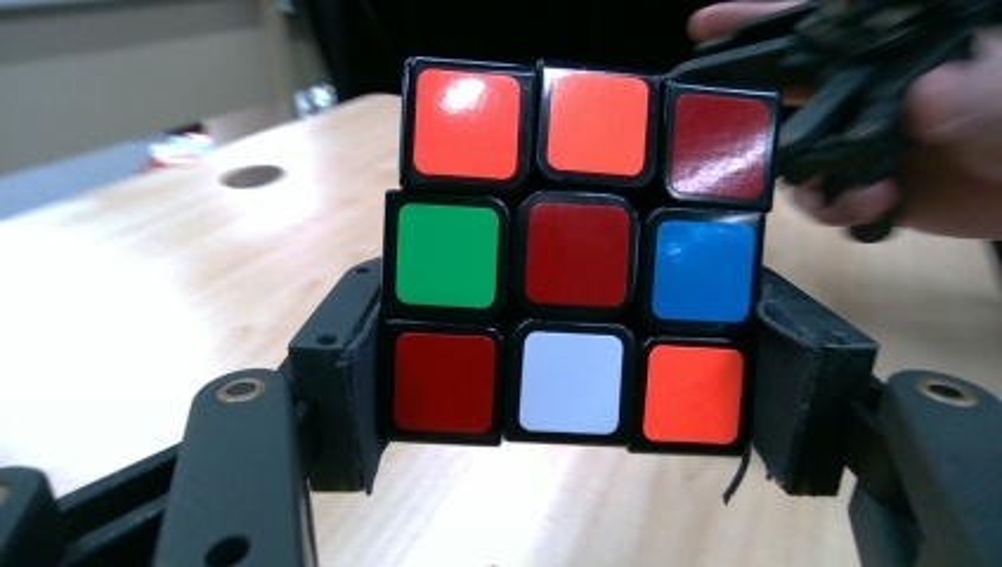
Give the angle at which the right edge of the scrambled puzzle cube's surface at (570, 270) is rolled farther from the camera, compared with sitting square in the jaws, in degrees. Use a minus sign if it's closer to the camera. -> 0
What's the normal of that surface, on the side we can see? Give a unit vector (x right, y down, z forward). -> x=-0.01, y=0.04, z=-1.00
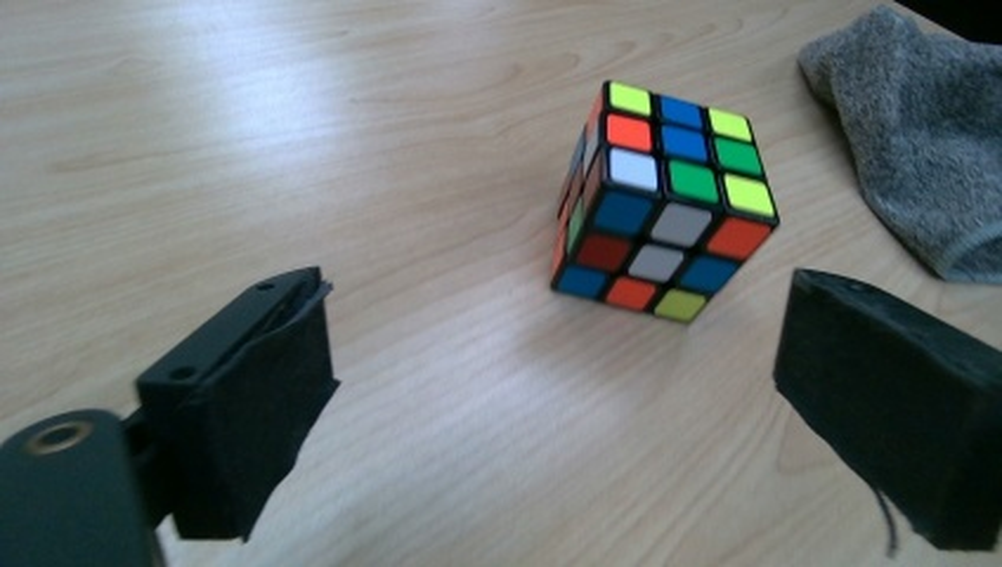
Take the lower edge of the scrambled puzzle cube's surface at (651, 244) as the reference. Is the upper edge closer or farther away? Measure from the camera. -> Closer.
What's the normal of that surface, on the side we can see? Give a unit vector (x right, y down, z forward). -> x=-0.15, y=0.78, z=-0.61
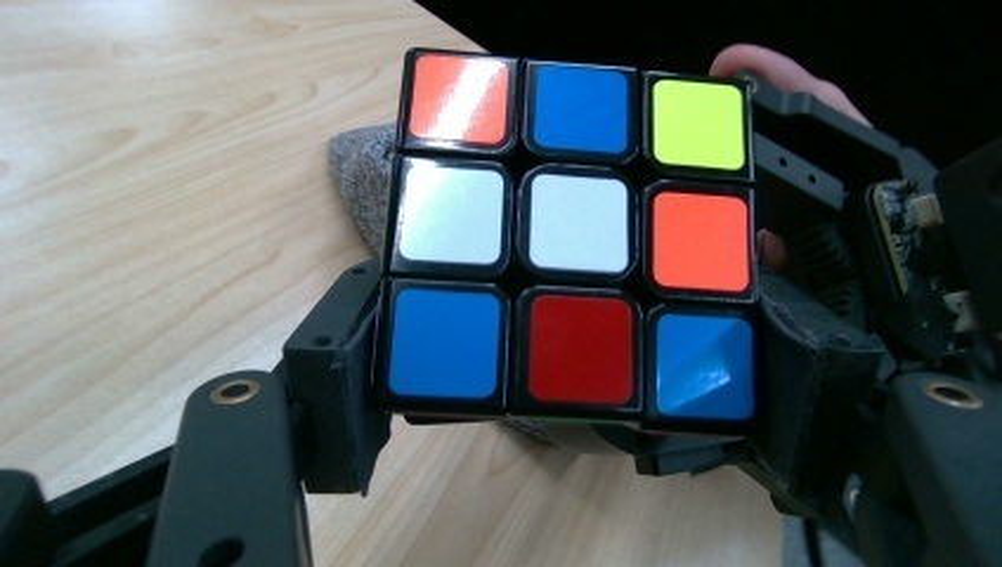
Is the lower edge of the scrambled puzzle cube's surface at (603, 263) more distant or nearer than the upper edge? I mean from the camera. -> Nearer.
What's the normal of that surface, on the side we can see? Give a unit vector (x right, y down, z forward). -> x=0.01, y=-0.10, z=-0.99
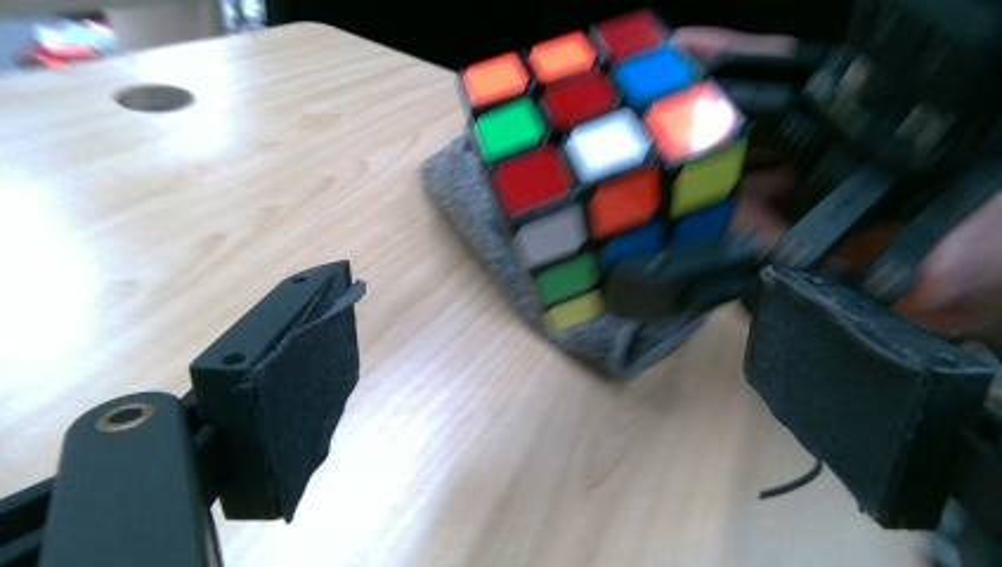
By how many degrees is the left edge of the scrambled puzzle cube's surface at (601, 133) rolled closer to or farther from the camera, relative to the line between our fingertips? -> 8 degrees farther.
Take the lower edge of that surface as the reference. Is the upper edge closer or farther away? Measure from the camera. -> Farther away.
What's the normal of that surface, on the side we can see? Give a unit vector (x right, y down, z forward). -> x=-0.14, y=-0.46, z=-0.88
